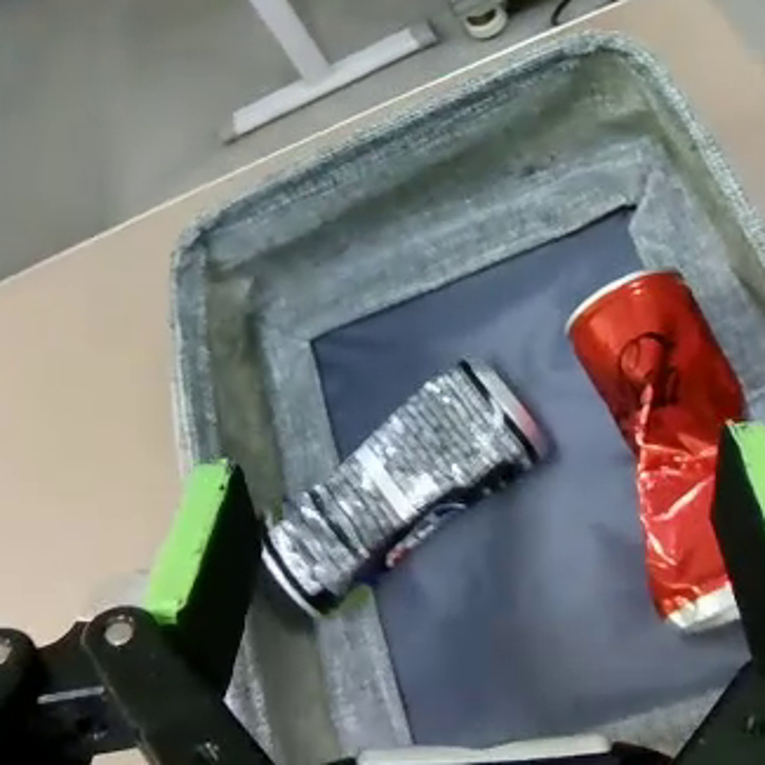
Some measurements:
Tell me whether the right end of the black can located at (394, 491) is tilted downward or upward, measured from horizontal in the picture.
upward
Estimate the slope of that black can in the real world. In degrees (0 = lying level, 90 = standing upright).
6°
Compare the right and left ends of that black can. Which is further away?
the left end
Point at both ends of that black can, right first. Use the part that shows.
(513, 392) and (272, 586)
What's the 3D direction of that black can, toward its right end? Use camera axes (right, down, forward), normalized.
(0.75, -0.64, -0.16)
